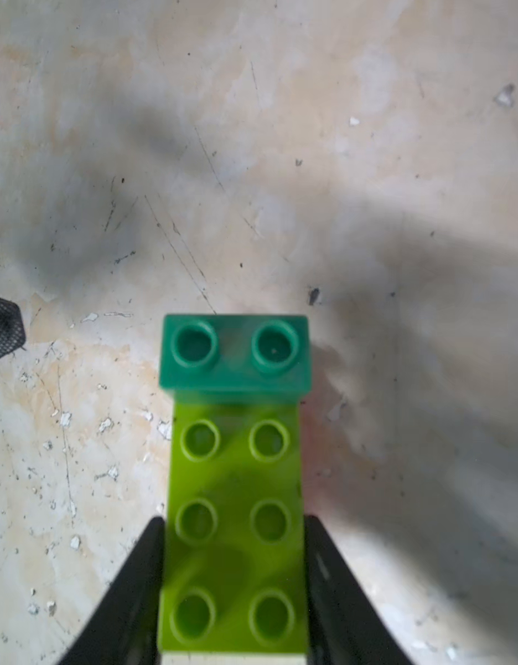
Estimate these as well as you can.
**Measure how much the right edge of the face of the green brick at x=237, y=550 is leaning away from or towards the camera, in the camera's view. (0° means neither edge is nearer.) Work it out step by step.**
Normal (right, down, forward): [0.00, -0.35, -0.94]
Result: 3 degrees towards

